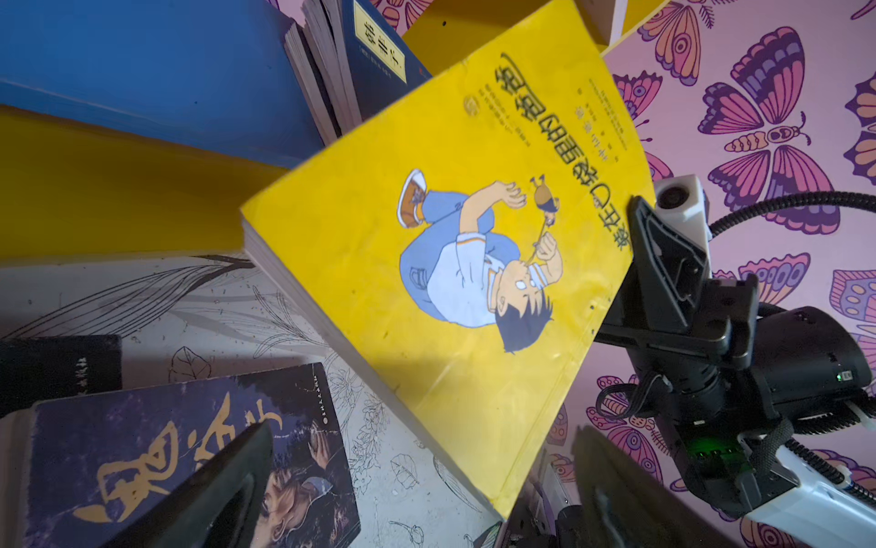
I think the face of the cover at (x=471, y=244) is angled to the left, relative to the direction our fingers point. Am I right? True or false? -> False.
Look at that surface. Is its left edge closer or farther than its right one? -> Closer.
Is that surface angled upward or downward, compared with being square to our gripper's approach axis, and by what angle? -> Upward by 33°.
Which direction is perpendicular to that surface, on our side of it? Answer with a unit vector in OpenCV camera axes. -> [0.49, -0.09, -0.87]
